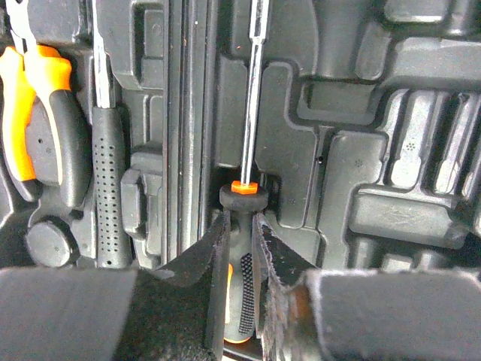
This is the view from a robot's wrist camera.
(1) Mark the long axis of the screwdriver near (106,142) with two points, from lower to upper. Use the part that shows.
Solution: (112,269) and (99,0)
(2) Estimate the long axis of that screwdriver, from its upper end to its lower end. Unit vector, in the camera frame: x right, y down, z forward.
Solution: [-0.10, 0.94, 0.32]
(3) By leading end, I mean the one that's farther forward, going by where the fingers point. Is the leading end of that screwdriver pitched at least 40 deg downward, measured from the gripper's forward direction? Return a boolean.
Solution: false
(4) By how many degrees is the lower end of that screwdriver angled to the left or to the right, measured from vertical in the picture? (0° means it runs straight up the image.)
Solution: 3 deg right
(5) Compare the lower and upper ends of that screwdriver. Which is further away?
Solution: lower
